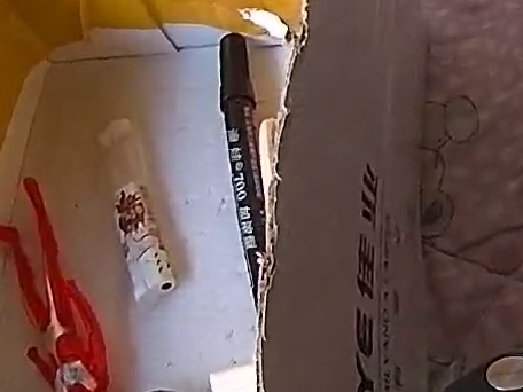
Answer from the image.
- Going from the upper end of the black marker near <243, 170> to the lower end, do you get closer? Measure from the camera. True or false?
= true
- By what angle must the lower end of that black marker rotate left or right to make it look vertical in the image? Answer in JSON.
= {"turn": "left", "degrees": 6}
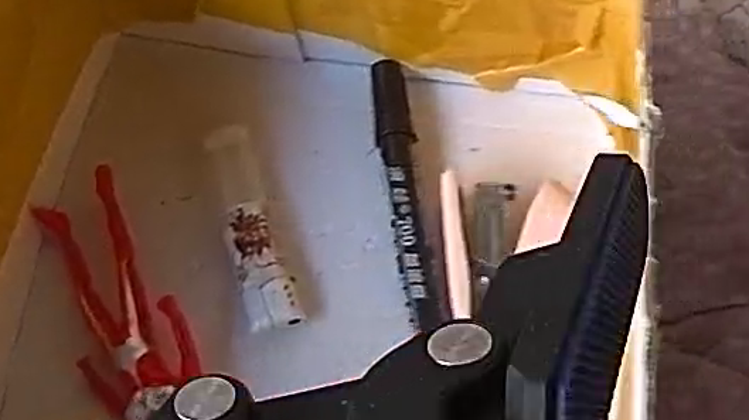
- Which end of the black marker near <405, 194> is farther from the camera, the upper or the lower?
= the upper end
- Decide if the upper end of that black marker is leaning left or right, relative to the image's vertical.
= left
